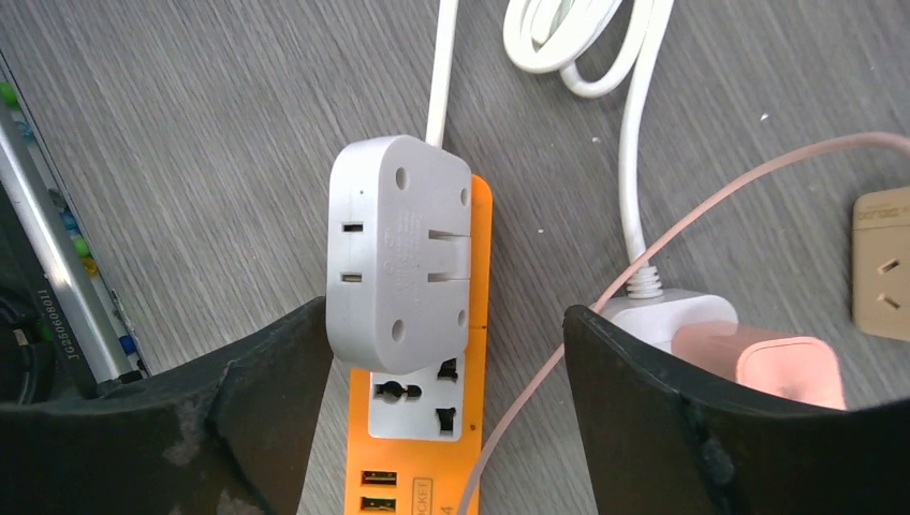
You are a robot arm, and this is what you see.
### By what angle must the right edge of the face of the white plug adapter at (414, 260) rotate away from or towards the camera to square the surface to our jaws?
Turn it 61 deg towards the camera

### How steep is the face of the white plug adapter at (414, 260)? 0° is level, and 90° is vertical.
62 deg

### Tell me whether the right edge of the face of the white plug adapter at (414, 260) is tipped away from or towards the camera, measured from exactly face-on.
Away

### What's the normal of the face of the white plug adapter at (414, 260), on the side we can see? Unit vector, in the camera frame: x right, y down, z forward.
[0.87, 0.00, -0.50]

